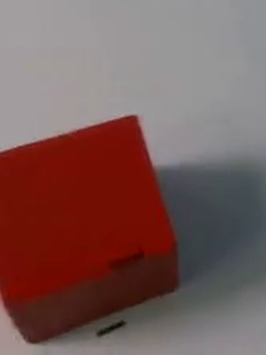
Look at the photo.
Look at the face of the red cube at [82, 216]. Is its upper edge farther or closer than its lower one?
Farther
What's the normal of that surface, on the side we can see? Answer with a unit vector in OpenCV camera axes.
(-0.06, -0.42, -0.91)
